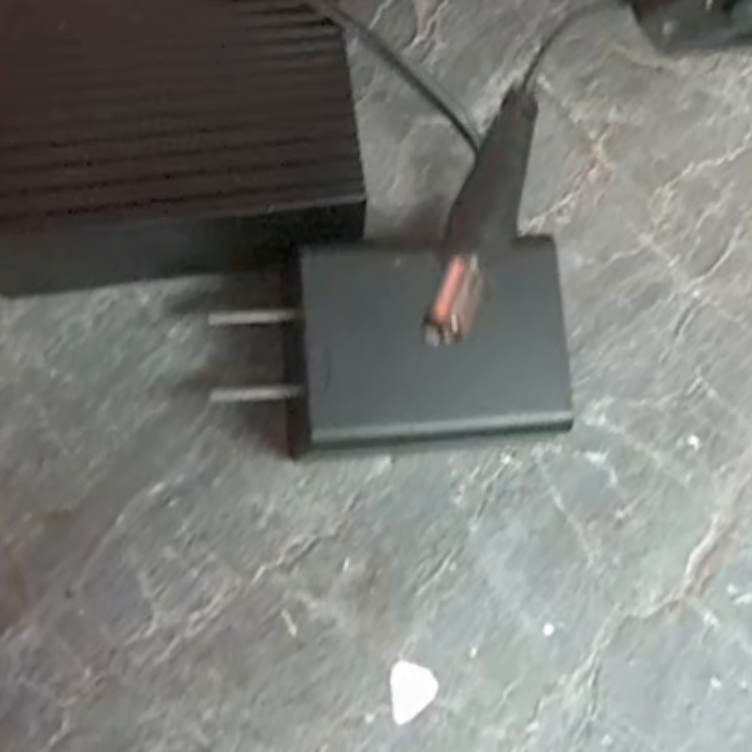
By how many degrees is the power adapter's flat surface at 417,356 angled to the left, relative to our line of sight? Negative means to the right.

-13

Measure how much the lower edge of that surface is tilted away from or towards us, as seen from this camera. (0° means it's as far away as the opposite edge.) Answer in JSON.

{"direction": "towards", "degrees": 10}

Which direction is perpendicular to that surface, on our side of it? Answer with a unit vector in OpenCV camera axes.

(0.19, -0.15, -0.97)

